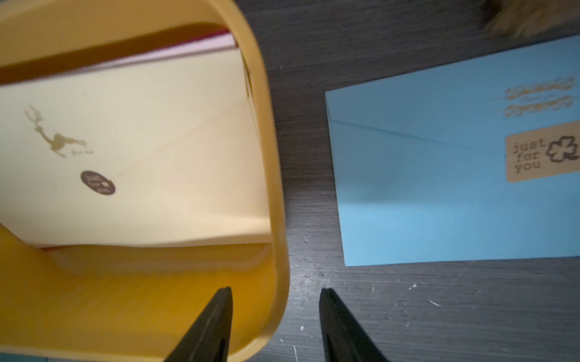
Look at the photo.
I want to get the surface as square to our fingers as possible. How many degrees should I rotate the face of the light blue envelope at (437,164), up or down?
Turn it down by 16°
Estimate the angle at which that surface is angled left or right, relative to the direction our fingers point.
Left by 10°
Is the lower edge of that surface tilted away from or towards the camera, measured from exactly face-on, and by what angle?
Away from the camera by 8°
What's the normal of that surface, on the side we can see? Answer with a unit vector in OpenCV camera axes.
x=-0.14, y=0.18, z=-0.97
